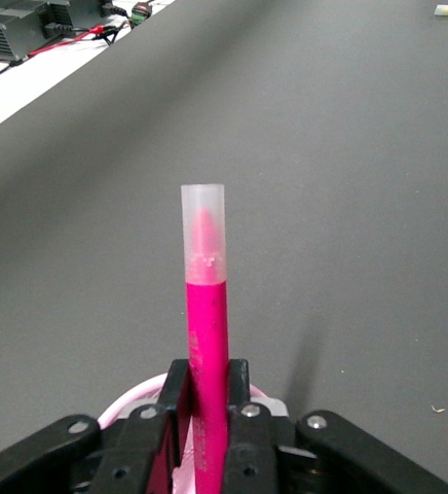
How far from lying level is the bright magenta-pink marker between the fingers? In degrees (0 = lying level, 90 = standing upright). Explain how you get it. Ends: upper (202, 184); lower (212, 493)
Axis, lower to upper (right, down, forward): [-0.03, -1.00, -0.08]
Up: [-0.07, -0.68, -0.73]
Result: 47°.
